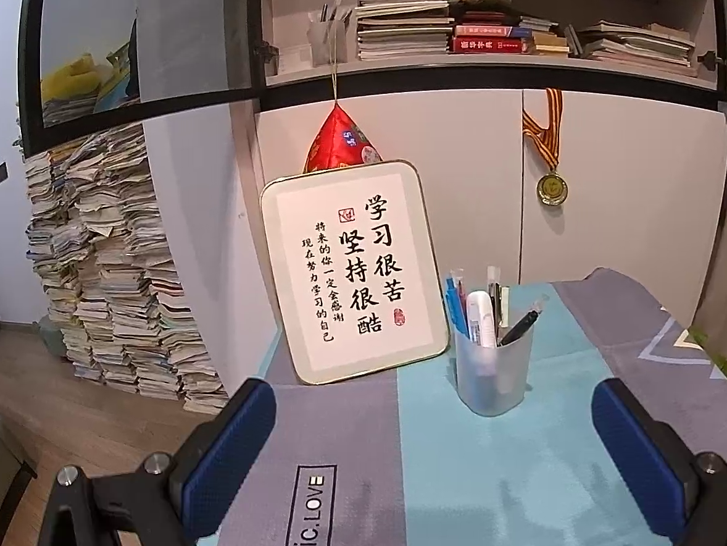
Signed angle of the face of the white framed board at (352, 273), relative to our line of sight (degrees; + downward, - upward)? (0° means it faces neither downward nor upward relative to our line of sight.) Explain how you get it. Normal (right, down, forward): [0.10, 0.00, -0.99]
Result: 0
